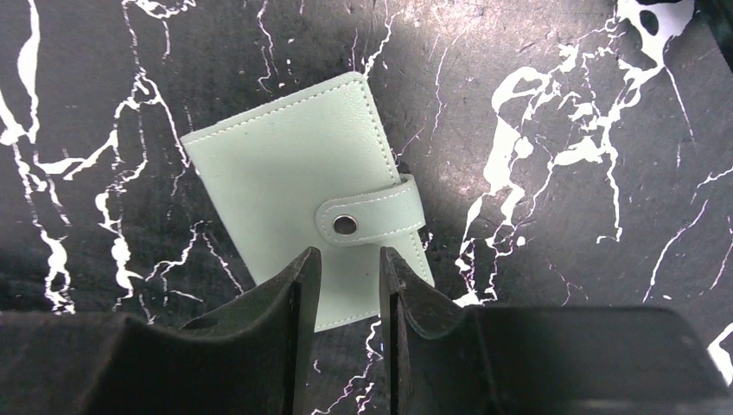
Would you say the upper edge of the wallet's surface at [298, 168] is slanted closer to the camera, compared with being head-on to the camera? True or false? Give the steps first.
Normal (right, down, forward): [-0.09, 0.37, -0.92]
Result: true
